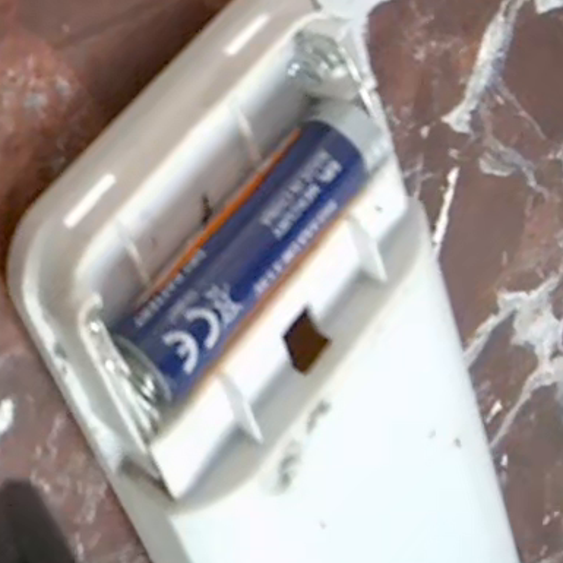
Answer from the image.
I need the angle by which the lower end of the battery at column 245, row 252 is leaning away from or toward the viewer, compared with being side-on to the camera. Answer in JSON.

{"direction": "toward", "degrees": 24}

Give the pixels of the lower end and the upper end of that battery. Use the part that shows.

column 135, row 382 and column 357, row 120

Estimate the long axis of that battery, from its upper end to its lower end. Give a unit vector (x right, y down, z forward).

x=-0.60, y=0.69, z=-0.41

